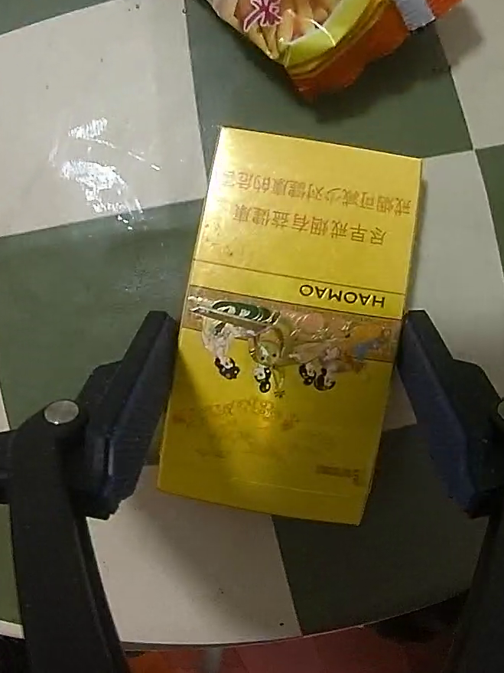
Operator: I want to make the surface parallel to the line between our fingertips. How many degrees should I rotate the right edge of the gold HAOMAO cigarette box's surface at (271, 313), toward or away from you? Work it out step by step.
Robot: Normal (right, down, forward): [-0.09, 0.07, -0.99]
Line between the fingertips: [1.00, 0.01, -0.06]
Result: Turn it 2 degrees away from me
